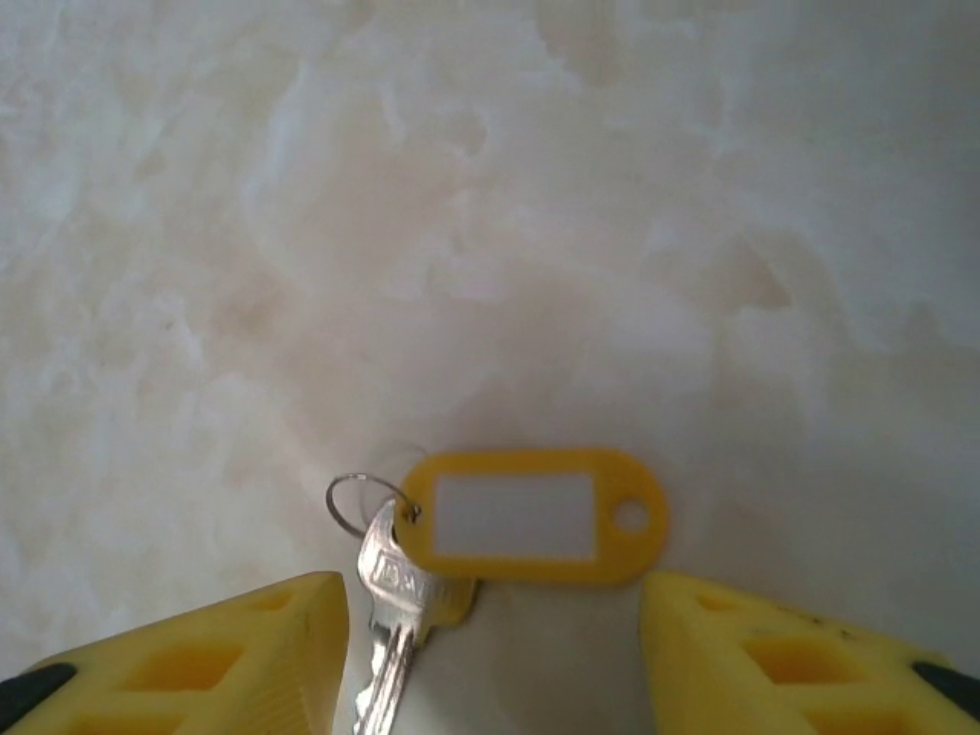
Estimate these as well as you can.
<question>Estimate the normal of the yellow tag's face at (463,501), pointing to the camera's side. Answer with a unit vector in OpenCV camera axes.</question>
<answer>x=-0.40, y=-0.26, z=-0.88</answer>
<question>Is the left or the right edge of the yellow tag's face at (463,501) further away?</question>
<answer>The left edge</answer>
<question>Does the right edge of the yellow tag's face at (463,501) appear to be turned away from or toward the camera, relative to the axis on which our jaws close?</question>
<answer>Toward the camera</answer>
